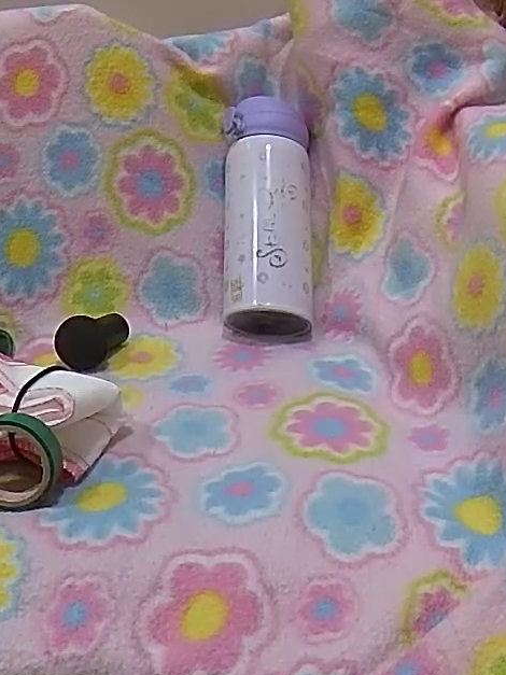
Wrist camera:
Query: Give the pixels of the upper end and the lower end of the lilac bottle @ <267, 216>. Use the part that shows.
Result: <265, 95> and <267, 340>
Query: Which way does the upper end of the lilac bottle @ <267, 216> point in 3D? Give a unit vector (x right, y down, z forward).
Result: (0.03, -0.95, 0.32)
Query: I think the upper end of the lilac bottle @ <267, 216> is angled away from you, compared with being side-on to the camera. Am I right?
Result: Yep.
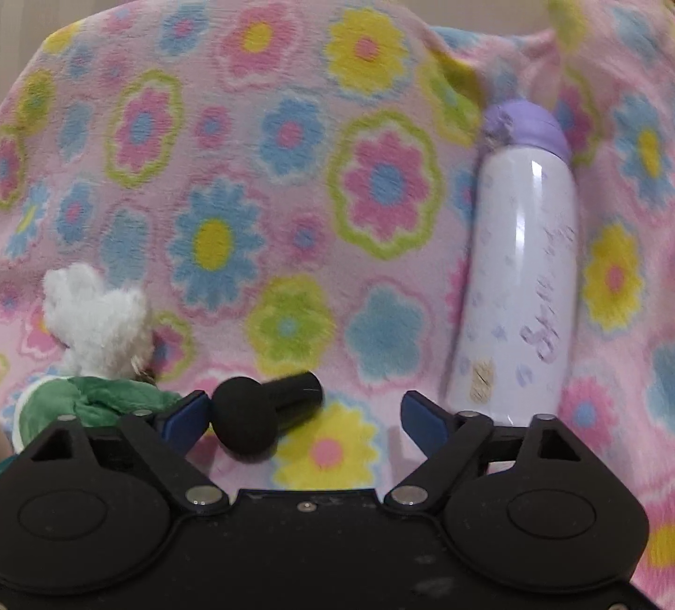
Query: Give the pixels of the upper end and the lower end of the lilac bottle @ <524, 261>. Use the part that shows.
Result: <522, 98> and <495, 423>
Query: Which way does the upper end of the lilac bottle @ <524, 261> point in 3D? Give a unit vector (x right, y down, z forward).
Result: (0.24, -0.96, 0.14)
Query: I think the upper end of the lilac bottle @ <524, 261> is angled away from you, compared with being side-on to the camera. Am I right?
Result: Yep.
